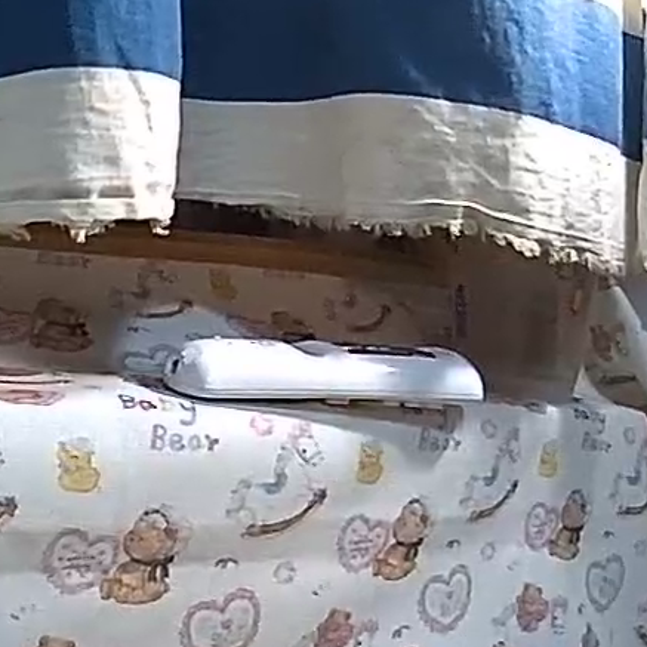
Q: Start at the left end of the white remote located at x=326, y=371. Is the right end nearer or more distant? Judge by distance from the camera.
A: more distant
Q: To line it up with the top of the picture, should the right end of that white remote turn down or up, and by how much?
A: turn it 3° up
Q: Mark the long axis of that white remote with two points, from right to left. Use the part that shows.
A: x=483, y=381 and x=167, y=366
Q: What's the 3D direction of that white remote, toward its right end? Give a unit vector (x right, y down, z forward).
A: (0.88, 0.04, 0.47)
